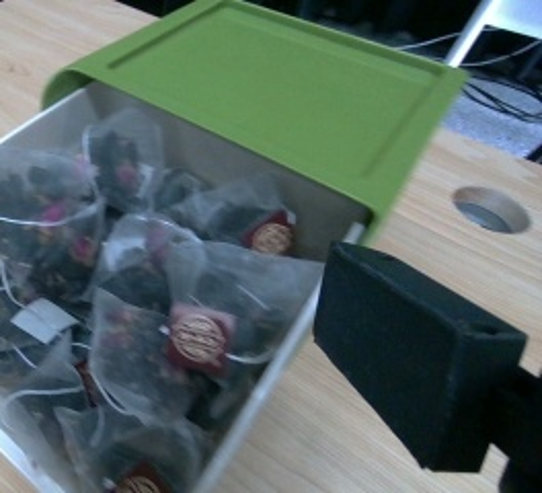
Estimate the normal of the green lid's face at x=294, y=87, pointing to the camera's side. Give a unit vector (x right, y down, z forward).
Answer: x=0.27, y=-0.67, z=-0.69
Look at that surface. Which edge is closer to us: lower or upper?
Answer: Lower.
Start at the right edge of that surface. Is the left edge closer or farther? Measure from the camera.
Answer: Closer.
